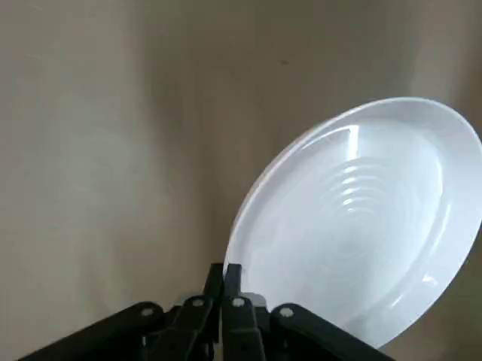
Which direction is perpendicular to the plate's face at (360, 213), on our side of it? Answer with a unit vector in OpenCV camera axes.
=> [0.27, 0.30, -0.91]
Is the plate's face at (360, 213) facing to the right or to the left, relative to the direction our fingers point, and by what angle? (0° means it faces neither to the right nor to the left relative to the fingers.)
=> 17 deg right.
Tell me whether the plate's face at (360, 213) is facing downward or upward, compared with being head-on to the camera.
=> Down.
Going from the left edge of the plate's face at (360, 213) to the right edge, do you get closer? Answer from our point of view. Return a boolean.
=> False
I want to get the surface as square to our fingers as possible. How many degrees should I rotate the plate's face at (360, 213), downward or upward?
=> Turn it 12 deg up.
